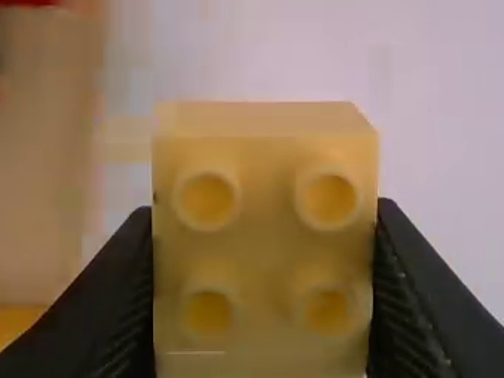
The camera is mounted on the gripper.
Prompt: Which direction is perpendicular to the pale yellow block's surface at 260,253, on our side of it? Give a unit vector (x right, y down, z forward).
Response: (0.00, 0.30, -0.95)

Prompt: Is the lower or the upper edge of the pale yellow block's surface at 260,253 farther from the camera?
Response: the lower edge

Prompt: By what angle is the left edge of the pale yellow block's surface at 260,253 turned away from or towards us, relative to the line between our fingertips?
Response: 1° towards us

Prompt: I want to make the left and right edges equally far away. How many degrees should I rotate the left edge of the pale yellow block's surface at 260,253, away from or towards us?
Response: turn it 1° away from us

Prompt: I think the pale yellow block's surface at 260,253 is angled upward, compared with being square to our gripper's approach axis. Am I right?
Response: yep

